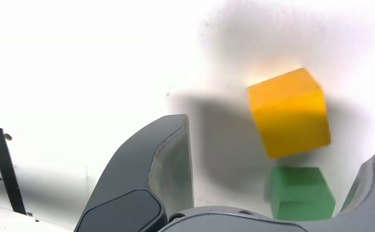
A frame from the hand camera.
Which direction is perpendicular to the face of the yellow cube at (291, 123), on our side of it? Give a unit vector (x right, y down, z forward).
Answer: (-0.13, 0.41, -0.90)
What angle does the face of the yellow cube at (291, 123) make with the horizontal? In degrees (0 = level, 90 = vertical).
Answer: 3°
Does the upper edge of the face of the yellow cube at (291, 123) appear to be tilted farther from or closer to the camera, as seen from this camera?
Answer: closer
